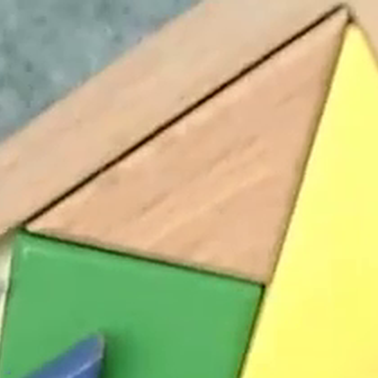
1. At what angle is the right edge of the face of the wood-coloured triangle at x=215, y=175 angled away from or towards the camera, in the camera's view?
Away by 7 deg
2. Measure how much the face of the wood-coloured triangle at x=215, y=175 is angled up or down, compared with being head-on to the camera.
Down by 7 deg
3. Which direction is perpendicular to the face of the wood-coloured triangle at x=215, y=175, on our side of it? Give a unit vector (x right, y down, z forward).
x=0.09, y=0.13, z=-0.99
